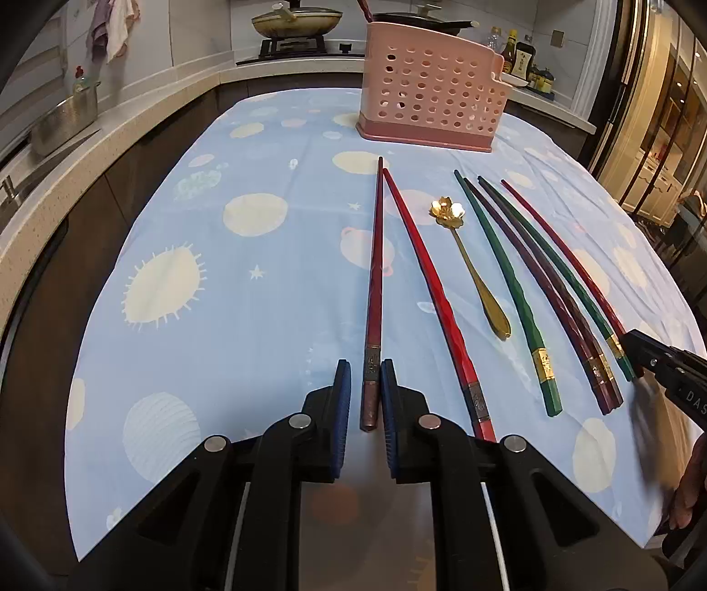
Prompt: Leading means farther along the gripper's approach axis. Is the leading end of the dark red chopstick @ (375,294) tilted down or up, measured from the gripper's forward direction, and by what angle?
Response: up by 38 deg

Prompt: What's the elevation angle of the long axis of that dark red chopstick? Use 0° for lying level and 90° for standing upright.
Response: 0 deg

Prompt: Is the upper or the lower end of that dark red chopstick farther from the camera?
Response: upper

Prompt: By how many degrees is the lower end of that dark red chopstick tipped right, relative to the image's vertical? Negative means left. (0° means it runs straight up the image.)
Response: -3

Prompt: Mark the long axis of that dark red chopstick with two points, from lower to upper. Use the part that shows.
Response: (368,431) and (381,157)

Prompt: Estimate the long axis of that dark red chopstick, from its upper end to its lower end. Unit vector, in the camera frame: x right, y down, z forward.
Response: [-0.08, 0.80, -0.59]

